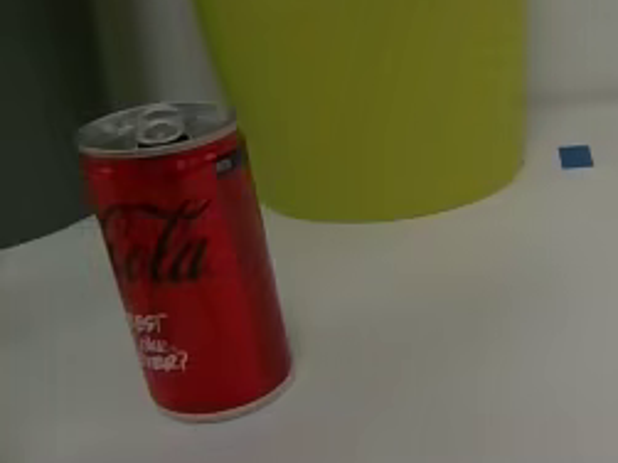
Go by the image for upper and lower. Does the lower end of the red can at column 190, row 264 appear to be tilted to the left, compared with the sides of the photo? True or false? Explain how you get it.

Ends: lower column 229, row 417; upper column 150, row 105
Result: False.

